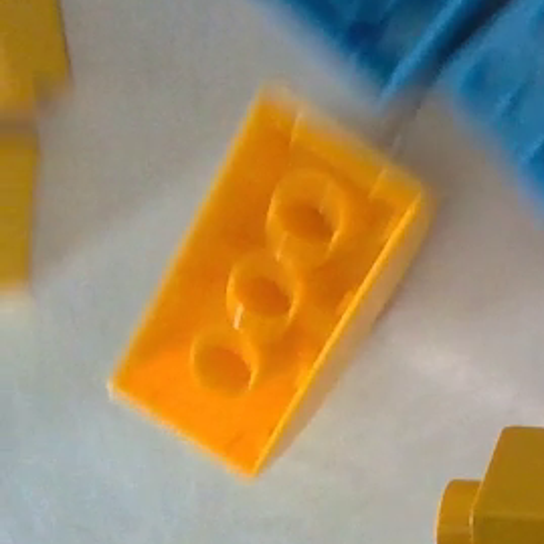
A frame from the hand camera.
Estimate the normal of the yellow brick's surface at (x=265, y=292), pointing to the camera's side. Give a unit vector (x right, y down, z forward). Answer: x=-0.42, y=0.23, z=-0.87
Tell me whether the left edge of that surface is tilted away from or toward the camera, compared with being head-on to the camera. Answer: Away from the camera
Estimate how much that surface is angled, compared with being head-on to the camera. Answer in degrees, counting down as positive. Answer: 17
